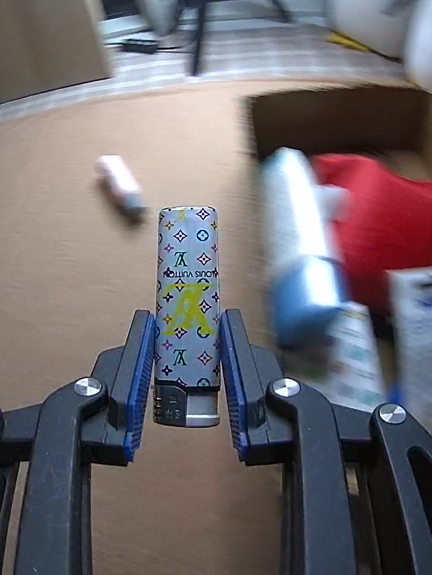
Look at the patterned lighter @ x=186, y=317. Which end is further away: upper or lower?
Upper.
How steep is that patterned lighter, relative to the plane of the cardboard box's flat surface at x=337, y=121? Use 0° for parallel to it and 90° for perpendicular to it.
70 deg.
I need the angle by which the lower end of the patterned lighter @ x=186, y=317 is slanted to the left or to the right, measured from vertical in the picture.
1 deg left.
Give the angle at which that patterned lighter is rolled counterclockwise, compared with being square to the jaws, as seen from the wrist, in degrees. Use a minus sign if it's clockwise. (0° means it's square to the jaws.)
-1
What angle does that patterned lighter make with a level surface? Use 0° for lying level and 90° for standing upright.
11 deg.
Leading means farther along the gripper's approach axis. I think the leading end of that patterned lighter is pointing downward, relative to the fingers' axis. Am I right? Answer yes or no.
No.
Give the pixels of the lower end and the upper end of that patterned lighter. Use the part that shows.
x=185, y=427 and x=188, y=206
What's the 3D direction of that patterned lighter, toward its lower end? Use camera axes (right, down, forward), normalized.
(0.01, 0.98, -0.21)
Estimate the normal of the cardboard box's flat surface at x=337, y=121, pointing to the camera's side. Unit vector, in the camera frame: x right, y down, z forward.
(0.03, 0.84, -0.54)
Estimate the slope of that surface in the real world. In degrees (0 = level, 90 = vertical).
81 deg.
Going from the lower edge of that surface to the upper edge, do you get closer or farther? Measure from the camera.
Closer.
